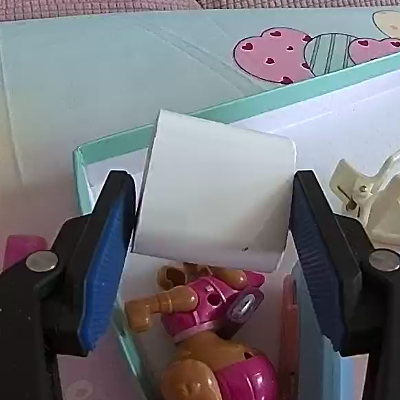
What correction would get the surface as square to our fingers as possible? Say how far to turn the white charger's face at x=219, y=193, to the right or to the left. turn it to the left by 14 deg
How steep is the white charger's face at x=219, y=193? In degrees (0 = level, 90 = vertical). 26 deg
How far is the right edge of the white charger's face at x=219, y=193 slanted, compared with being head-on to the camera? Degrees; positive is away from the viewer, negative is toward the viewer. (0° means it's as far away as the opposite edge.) 14
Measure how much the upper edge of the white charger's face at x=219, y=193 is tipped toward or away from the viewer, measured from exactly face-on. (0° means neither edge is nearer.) away from the viewer by 5 deg
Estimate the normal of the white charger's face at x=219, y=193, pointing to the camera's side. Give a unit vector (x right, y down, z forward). x=0.19, y=-0.06, z=-0.98
